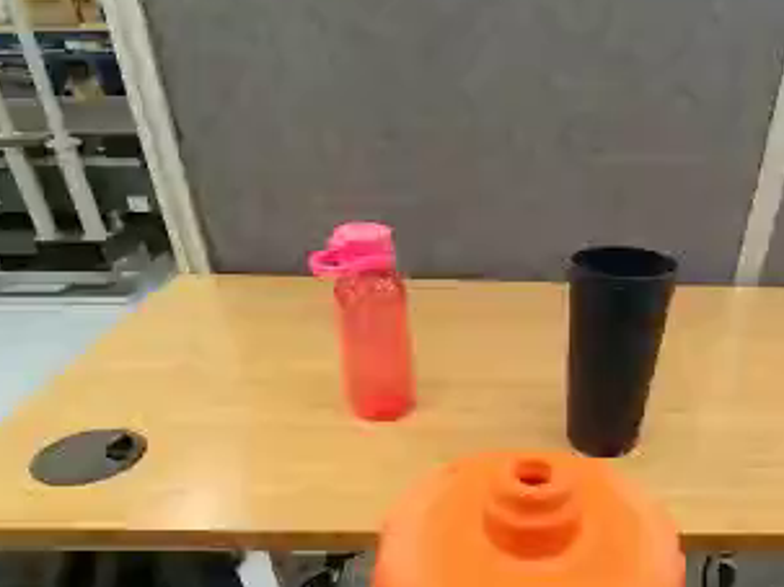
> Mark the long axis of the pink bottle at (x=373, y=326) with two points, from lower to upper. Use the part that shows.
(x=384, y=420) and (x=362, y=223)
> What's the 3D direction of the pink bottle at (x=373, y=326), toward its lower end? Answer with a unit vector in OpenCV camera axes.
x=0.05, y=0.93, z=0.36
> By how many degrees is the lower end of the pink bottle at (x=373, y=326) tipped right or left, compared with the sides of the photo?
6 degrees right
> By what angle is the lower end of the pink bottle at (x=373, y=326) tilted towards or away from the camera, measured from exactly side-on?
24 degrees away from the camera
